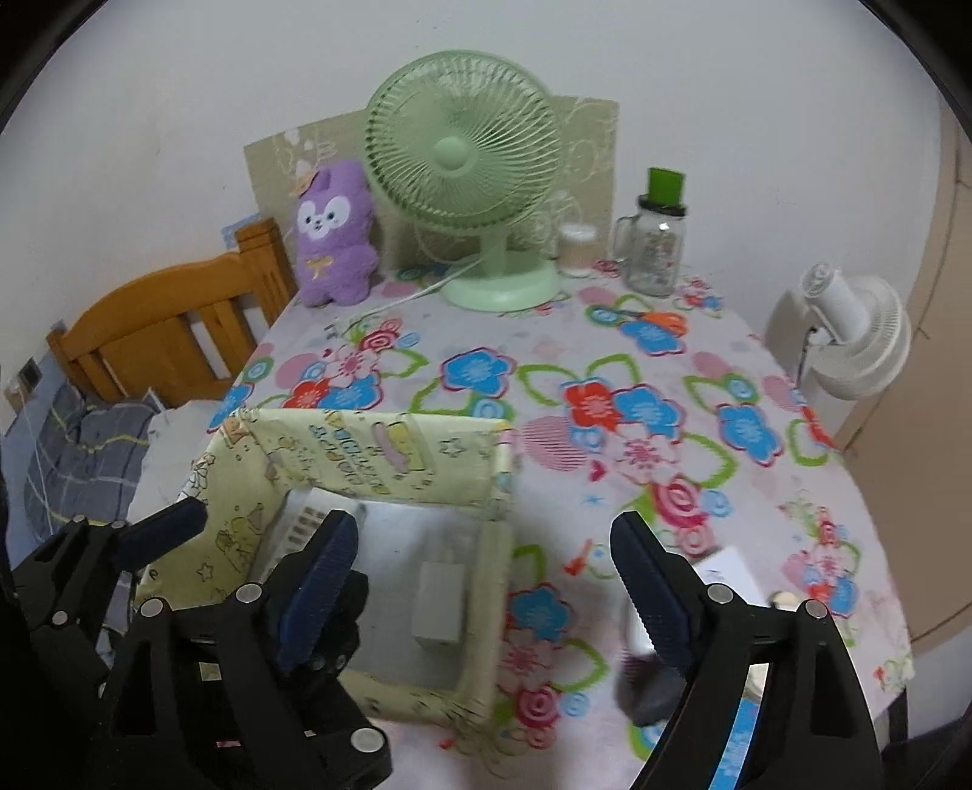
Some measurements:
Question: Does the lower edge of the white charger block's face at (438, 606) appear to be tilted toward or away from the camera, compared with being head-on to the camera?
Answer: Toward the camera

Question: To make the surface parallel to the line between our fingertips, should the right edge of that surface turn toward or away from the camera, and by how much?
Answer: Turn it 4° away from the camera

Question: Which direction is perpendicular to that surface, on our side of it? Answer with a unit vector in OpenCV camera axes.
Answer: x=-0.06, y=-0.73, z=-0.68

